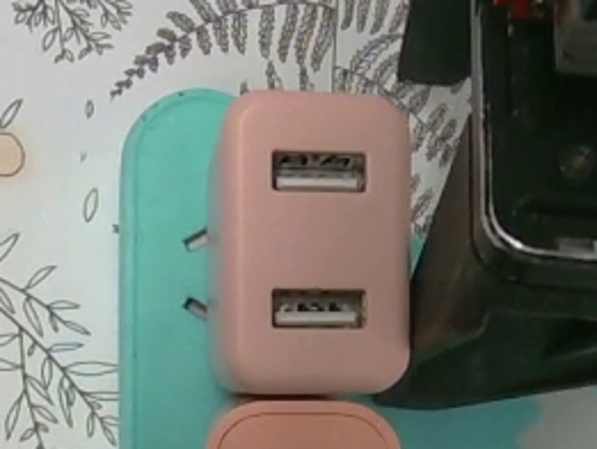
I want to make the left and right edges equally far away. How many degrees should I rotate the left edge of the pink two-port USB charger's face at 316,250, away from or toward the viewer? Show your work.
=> Normal (right, down, forward): [0.17, -0.21, -0.96]
Result: turn it 11 degrees away from the viewer
